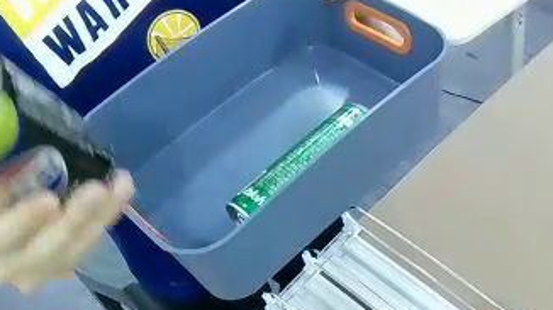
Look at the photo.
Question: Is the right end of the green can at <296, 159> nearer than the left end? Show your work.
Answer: Ends: right <363, 104>; left <230, 216>
Axis, left to right (right, down, forward): x=0.66, y=-0.56, z=0.50
Result: nope

